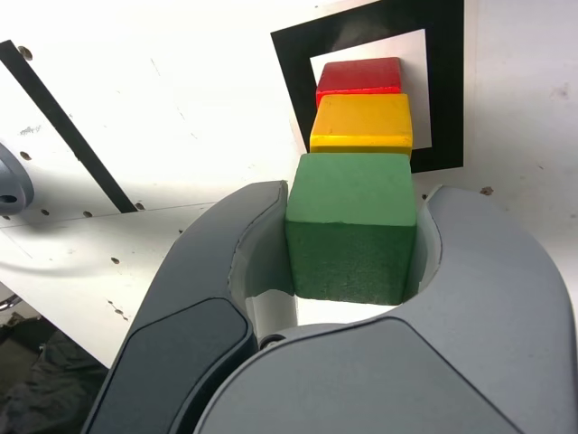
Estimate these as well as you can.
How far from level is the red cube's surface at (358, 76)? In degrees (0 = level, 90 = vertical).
88°
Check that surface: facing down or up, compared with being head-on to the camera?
up
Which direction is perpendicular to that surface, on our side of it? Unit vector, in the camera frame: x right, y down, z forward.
[-0.16, -0.72, -0.67]
